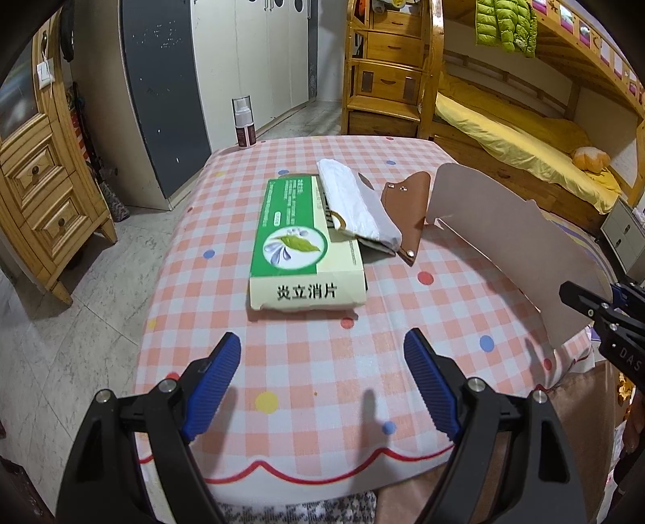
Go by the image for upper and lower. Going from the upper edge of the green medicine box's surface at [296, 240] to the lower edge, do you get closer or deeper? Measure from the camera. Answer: Closer
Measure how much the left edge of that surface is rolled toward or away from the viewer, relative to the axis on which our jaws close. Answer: Away by 2 degrees
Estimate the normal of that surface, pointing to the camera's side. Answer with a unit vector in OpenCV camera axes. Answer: [-0.01, -0.65, -0.76]
